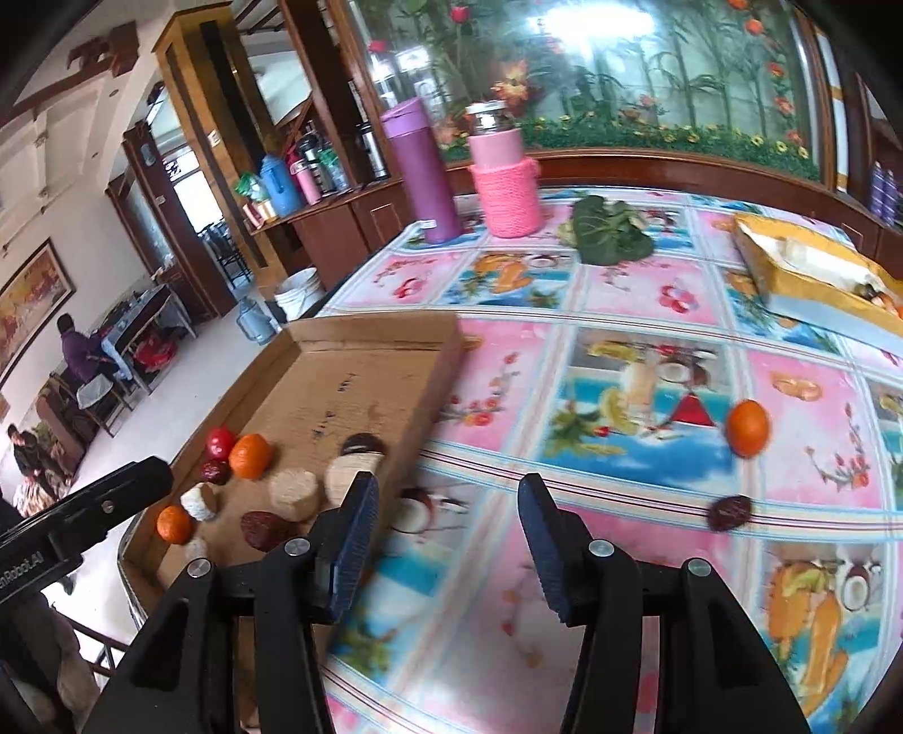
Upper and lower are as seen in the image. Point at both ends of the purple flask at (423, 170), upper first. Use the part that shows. (400, 101) and (446, 241)
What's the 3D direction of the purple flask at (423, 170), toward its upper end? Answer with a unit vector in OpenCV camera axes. (-0.25, -0.74, -0.63)
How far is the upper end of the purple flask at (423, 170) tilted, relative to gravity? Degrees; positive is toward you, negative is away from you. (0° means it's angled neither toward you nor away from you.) -1
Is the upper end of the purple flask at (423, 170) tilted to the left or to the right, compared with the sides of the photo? left
